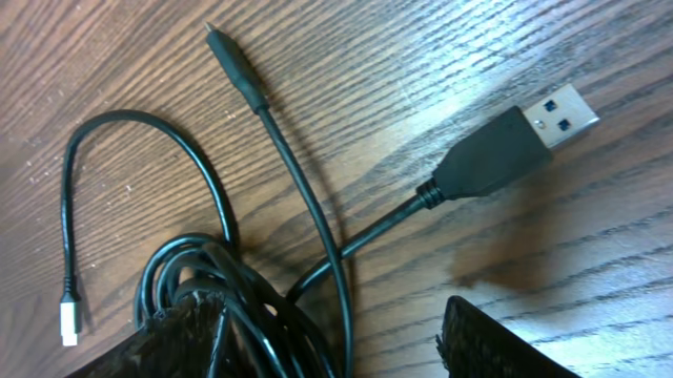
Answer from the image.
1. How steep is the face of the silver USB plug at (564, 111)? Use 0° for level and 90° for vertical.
13°.
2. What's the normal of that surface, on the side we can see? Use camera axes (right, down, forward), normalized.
x=-0.57, y=0.04, z=-0.82
